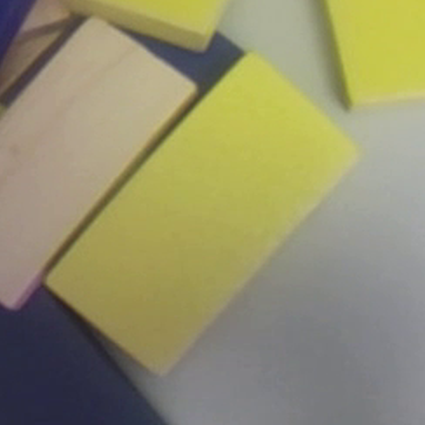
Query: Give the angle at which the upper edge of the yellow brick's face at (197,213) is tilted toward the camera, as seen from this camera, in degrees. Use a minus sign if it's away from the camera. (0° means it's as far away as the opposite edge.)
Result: -1
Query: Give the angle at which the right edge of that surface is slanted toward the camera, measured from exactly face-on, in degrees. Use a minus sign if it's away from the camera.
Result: -2
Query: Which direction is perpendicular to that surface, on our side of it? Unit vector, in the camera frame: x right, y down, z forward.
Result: x=0.05, y=-0.02, z=-1.00
